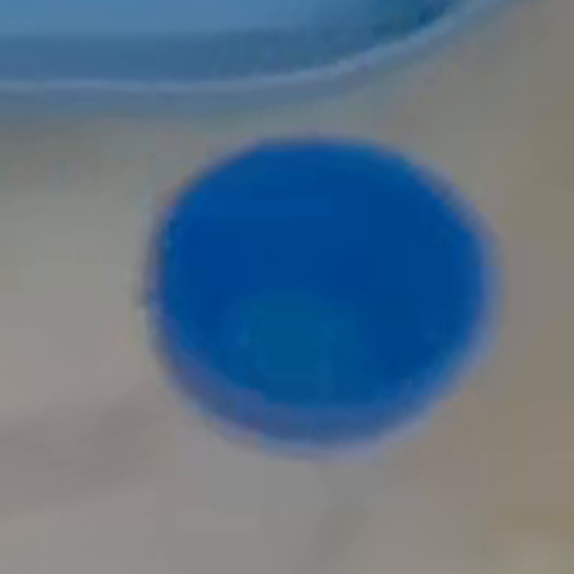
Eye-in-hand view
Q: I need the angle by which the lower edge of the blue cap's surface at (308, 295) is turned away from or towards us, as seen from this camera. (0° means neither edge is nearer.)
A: 4 deg towards
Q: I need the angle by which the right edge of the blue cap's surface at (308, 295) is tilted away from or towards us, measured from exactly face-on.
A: 5 deg away
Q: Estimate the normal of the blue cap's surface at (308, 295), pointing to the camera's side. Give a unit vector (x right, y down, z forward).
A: (0.09, -0.06, -0.99)
